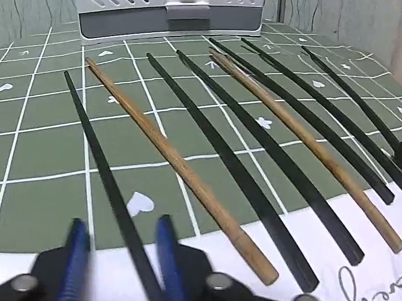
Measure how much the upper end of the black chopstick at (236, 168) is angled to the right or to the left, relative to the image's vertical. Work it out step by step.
Ends: upper (146, 53); lower (312, 290)
Result: 35° left

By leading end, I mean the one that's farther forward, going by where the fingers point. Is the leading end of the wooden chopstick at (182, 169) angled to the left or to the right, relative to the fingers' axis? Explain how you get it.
Ends: upper (86, 58); lower (273, 282)
Axis, lower to upper (right, down, forward): [-0.56, -0.58, 0.60]
Fingers: [-0.28, -0.25, 0.93]
Result: left

